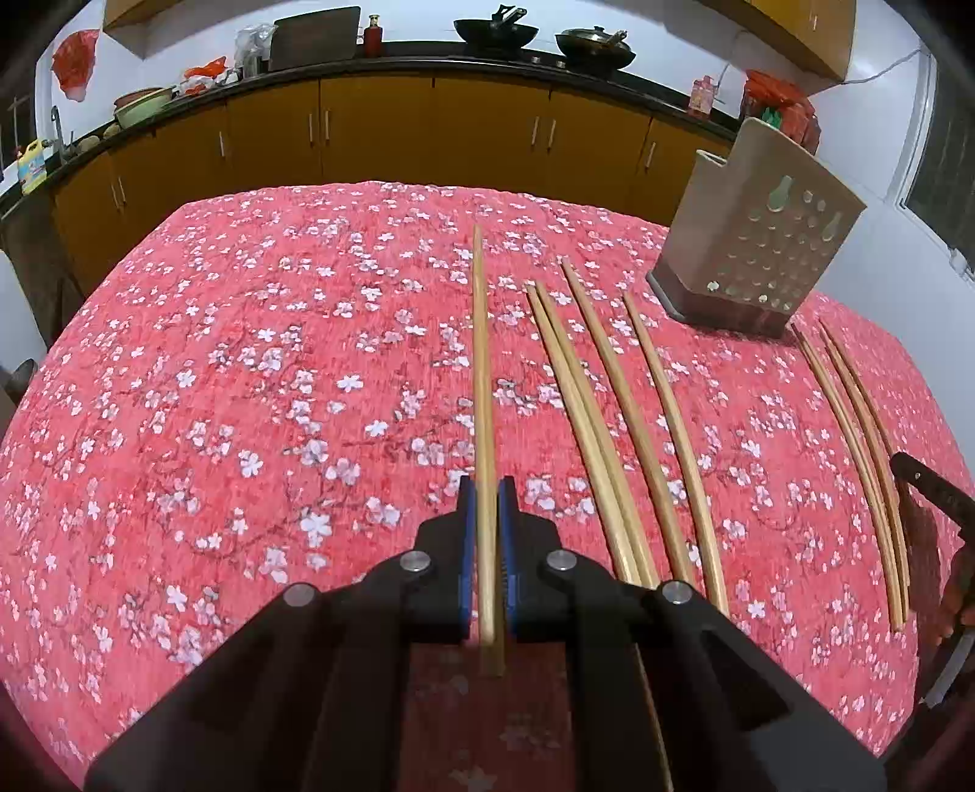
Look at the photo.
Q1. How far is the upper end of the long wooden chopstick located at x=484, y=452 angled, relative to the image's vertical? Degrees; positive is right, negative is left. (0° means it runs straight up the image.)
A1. -2

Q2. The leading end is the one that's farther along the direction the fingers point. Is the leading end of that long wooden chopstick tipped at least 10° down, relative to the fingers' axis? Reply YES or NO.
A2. NO

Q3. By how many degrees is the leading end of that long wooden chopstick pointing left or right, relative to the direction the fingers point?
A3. 2° left

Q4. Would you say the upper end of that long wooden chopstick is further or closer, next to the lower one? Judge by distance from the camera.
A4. further

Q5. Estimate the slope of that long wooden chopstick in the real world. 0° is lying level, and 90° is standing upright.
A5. 3°

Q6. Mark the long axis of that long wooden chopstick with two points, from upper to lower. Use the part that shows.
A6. x=477, y=226 and x=492, y=675

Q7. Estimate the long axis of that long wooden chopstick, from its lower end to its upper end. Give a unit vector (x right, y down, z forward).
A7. x=-0.03, y=-0.75, z=0.66

